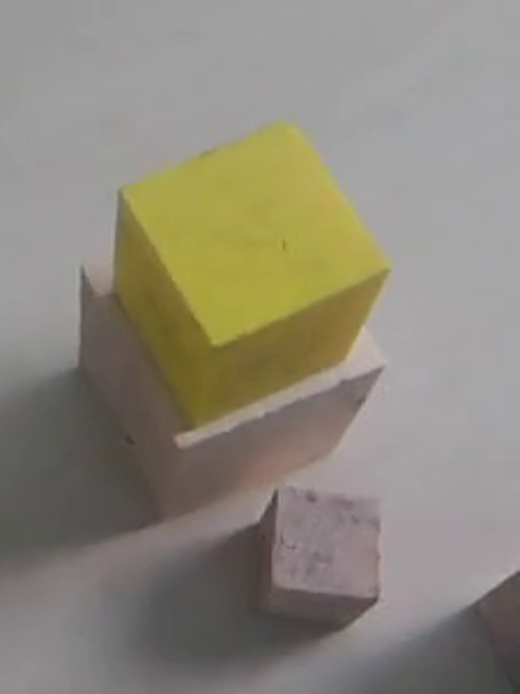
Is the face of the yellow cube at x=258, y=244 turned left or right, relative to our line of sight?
right
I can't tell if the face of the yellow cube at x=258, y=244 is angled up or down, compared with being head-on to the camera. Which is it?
up
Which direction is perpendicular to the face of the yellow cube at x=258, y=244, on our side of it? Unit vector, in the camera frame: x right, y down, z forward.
(0.14, -0.47, -0.87)
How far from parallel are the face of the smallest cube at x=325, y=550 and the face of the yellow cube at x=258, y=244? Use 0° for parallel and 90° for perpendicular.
3 deg
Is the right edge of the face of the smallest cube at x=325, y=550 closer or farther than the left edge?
farther
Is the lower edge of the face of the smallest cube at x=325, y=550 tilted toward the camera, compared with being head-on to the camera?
yes
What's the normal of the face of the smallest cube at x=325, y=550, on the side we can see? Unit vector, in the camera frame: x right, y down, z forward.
(0.17, -0.44, -0.88)
